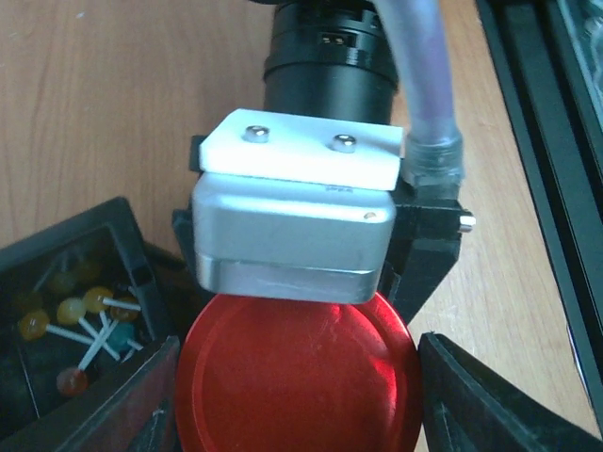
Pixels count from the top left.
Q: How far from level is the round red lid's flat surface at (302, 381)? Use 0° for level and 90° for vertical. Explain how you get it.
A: Normal (right, down, forward): (-0.02, -0.14, -0.99)
Up: (0.01, -0.21, -0.98)
Result: 5°.
